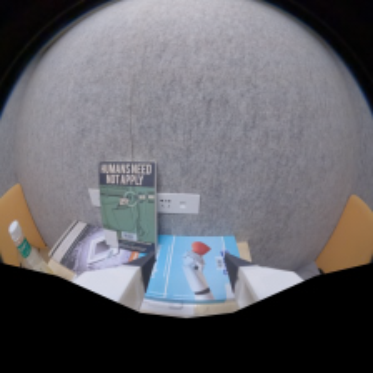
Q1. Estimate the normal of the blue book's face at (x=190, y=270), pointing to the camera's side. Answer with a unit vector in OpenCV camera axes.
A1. [0.01, -0.91, -0.41]

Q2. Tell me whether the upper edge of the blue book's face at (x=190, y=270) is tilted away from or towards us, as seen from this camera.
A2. away

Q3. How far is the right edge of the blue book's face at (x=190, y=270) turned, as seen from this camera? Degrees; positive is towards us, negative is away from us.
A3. -2

